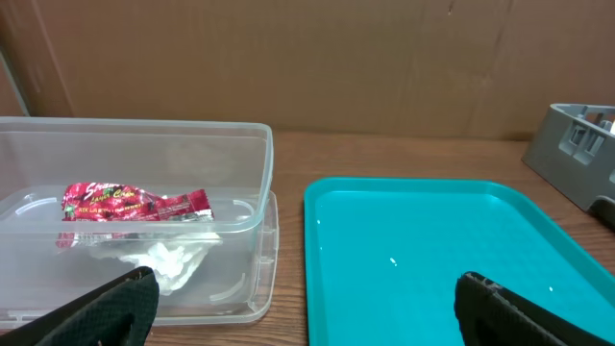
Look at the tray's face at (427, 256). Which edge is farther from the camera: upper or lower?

upper

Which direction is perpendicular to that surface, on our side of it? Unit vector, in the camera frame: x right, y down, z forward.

[0.04, -0.86, -0.50]

